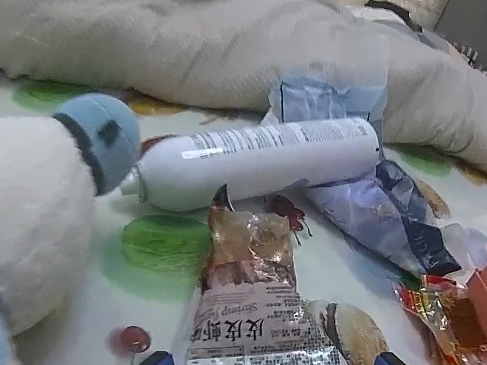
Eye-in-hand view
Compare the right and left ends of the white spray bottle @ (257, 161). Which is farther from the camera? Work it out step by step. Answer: Ends: left (135, 184); right (380, 145)
Axis, right to left (right, down, forward): (-0.89, 0.16, -0.43)
Result: right
